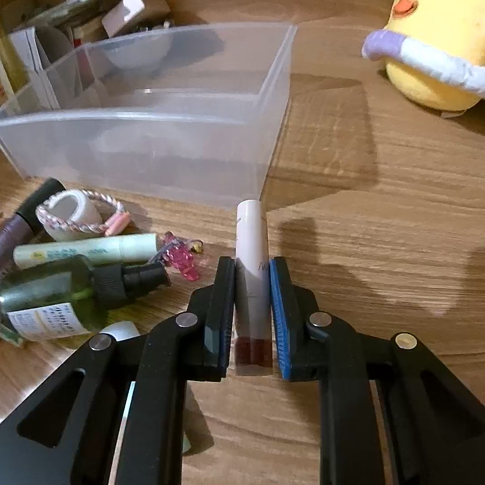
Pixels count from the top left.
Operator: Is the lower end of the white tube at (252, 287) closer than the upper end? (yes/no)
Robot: yes
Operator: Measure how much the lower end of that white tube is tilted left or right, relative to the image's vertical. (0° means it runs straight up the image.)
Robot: 0°
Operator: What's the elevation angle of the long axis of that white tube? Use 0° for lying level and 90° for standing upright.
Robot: 2°
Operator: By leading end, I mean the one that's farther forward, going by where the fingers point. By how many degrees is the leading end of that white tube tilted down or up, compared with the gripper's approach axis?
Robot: up by 32°
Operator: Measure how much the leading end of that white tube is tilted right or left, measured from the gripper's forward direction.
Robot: right by 1°
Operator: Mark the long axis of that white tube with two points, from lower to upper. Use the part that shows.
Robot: (252, 373) and (252, 200)
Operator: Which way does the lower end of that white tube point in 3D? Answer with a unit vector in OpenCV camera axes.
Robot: [-0.02, 0.83, -0.55]
